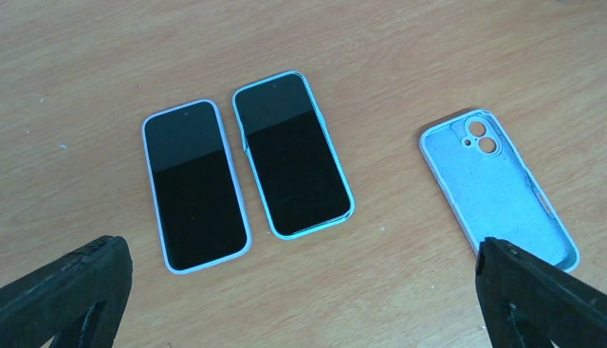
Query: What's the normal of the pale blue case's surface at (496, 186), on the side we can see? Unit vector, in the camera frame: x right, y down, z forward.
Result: (-0.03, -0.22, -0.97)
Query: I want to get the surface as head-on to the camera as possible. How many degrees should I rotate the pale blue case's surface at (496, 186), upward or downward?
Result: turn it 13° down
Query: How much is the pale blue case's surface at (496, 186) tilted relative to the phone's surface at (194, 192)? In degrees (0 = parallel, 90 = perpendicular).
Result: 1°
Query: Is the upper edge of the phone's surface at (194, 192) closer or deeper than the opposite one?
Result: deeper
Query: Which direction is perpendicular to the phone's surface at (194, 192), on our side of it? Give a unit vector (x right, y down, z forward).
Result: (-0.05, -0.23, -0.97)
